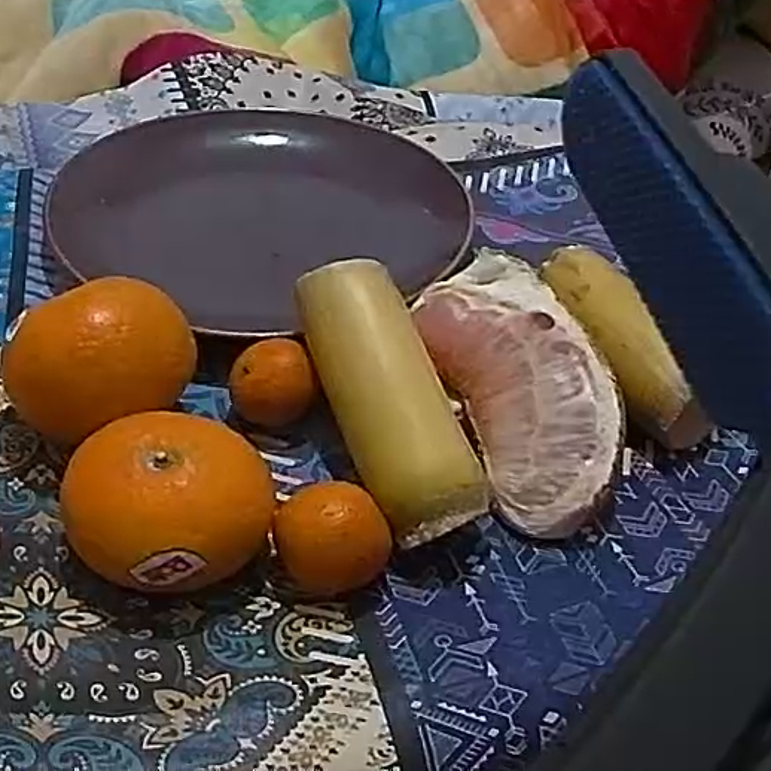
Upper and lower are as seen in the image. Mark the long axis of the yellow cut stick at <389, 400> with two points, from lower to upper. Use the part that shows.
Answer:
<445, 535> and <332, 262>
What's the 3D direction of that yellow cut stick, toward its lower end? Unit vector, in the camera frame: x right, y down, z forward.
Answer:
x=0.34, y=0.84, z=-0.42
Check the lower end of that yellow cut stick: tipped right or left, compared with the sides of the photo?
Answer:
Right
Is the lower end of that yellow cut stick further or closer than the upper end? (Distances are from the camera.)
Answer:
Closer
